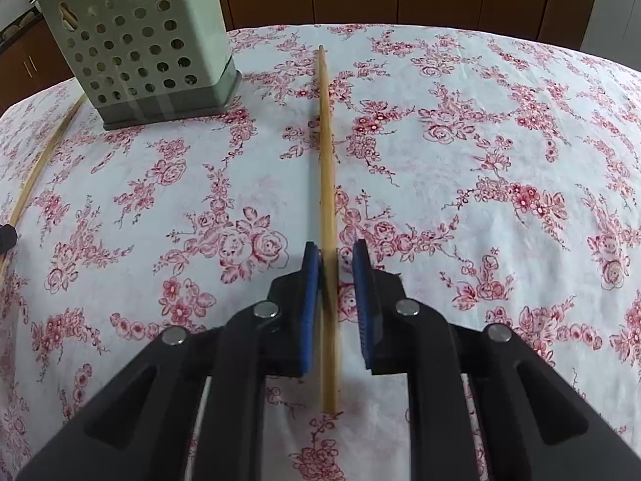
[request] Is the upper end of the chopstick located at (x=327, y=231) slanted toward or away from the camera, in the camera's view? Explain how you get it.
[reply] Ends: upper (x=324, y=45); lower (x=333, y=414)
Axis, lower to upper (right, down, forward): (-0.01, -0.89, 0.46)
Result: Away from the camera
